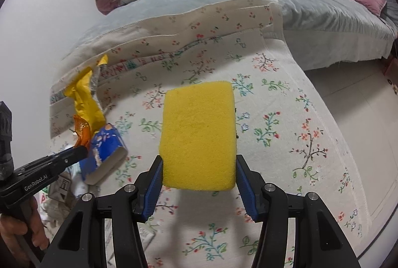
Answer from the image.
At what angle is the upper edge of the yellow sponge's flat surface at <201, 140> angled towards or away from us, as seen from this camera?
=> 10 degrees away
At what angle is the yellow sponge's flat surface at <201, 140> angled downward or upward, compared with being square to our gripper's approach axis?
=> 32 degrees up
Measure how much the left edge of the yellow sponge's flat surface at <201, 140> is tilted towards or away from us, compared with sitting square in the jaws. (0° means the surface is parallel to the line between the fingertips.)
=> 13 degrees away
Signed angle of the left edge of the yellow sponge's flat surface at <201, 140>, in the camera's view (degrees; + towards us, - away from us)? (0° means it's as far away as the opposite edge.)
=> -12
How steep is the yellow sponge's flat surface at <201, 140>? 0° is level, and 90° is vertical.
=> 13 degrees
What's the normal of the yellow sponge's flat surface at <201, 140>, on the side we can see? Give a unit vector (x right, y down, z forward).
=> x=-0.23, y=-0.21, z=-0.95
